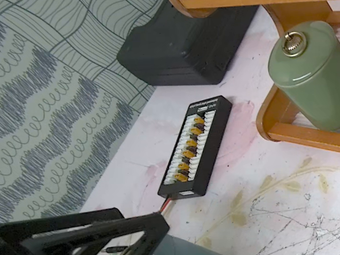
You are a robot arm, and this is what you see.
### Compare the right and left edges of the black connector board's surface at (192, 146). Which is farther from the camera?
Left.

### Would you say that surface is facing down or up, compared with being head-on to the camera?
Up.

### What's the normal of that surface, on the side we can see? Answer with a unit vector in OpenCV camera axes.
(-0.75, -0.51, -0.41)

